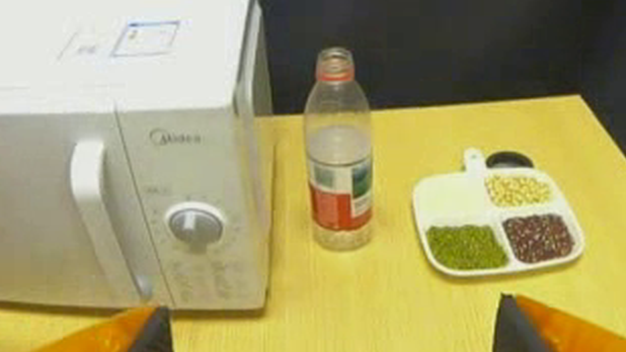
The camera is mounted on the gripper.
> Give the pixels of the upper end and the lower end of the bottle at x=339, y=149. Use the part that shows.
x=333, y=49 and x=344, y=250
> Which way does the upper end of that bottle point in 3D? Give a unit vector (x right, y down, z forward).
[-0.06, -0.87, -0.49]
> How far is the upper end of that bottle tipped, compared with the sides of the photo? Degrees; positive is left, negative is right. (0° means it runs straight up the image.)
3
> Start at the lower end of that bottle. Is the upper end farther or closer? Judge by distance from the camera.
Closer.
